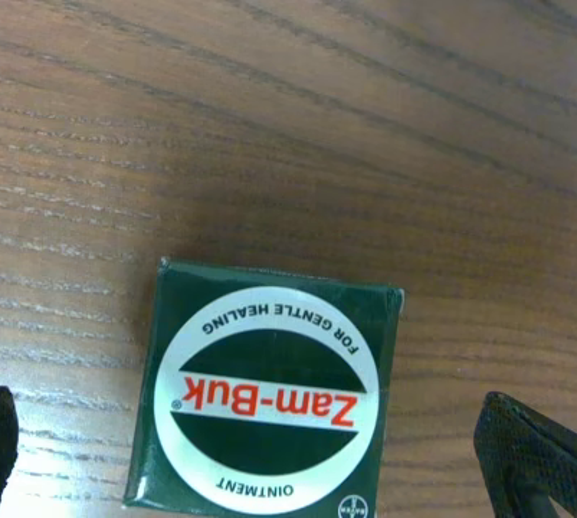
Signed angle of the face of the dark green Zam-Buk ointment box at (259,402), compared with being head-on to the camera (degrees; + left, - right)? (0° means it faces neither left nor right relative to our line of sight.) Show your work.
Normal (right, down, forward): (0.17, -0.02, -0.98)
Result: -7

